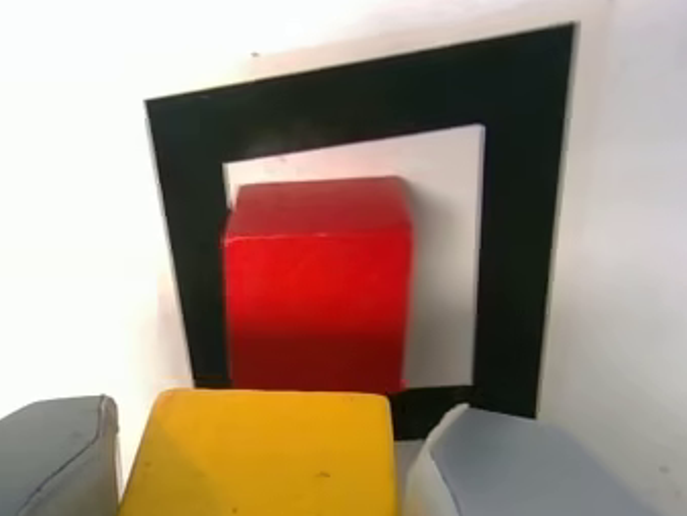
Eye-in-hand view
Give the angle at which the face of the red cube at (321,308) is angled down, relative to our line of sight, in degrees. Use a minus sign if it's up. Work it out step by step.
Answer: Normal (right, down, forward): x=0.02, y=0.35, z=-0.94
Result: 24
